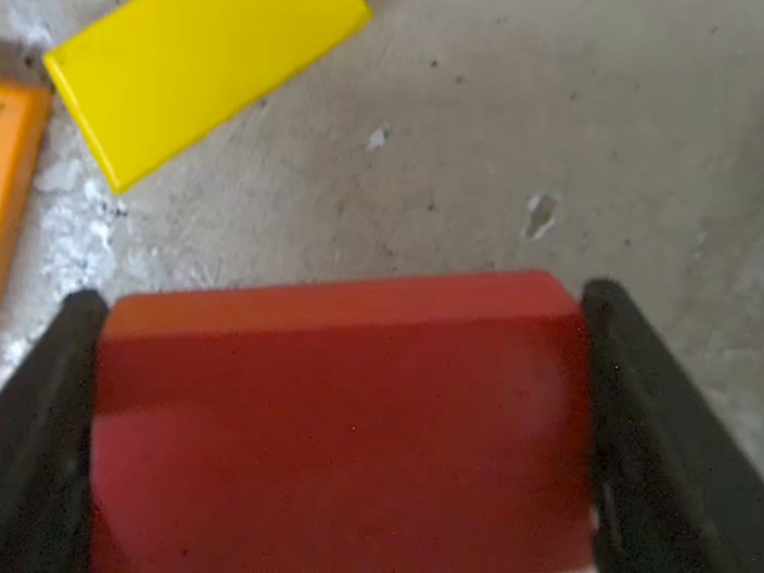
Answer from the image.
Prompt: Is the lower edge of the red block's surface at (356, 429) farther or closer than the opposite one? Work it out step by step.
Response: Normal (right, down, forward): [0.16, 0.31, -0.94]
Result: farther

